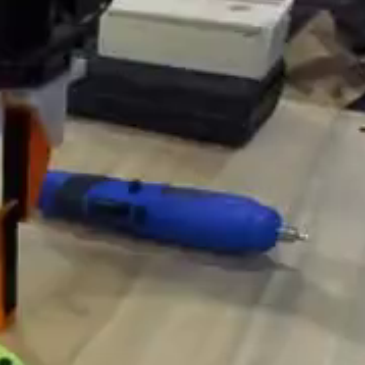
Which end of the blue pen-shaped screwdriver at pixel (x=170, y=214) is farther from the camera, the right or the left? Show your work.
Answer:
Ends: left (x=40, y=190); right (x=306, y=238)
Axis, right to left (right, down, forward): [-0.97, -0.18, 0.19]
Result: The left end.
